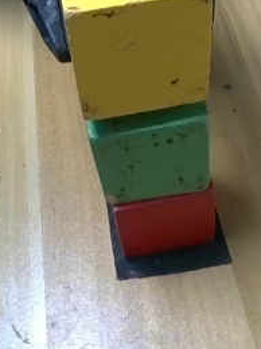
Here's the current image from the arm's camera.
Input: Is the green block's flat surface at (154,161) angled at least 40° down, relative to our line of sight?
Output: Yep.
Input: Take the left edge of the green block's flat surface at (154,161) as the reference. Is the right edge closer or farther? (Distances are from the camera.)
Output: Farther.
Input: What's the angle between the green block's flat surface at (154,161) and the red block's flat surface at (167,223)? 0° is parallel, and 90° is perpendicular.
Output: 4°.
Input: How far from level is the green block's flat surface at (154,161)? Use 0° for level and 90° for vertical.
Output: 89°.
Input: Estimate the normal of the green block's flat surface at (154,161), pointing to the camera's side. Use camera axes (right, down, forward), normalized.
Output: (0.15, 0.77, -0.62)
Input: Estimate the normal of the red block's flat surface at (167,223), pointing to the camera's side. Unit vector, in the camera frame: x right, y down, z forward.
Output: (0.19, 0.74, -0.65)
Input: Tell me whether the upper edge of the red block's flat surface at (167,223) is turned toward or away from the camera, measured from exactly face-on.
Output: Toward the camera.
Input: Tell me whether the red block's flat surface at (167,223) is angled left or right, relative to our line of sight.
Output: Right.
